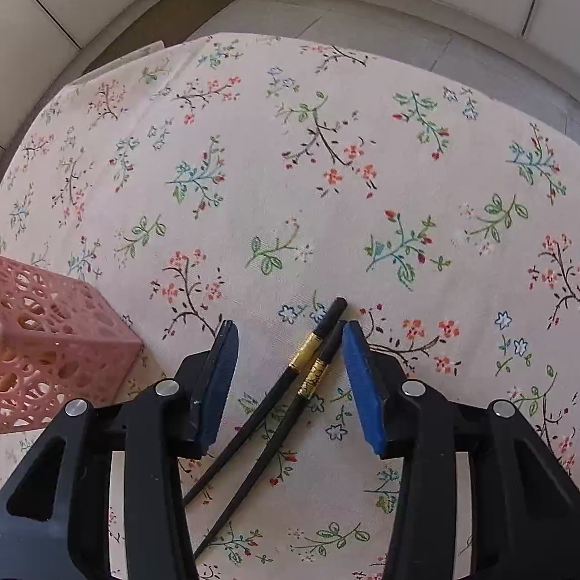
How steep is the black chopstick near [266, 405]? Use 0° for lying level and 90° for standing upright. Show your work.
Ends: upper [343, 298]; lower [183, 504]
Axis, lower to upper (right, down, forward): (0.57, -0.82, -0.01)
Up: (-0.21, -0.15, -0.97)
Result: 1 degree

